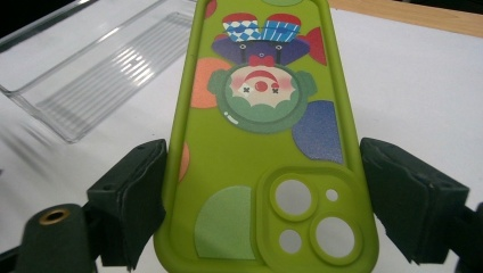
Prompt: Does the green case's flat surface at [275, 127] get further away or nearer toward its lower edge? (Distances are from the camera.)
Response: Nearer.

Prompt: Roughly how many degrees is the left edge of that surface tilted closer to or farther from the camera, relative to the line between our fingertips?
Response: Farther from the camera by 3°.

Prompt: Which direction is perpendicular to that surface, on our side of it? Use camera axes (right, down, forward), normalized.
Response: (-0.04, -0.43, -0.90)

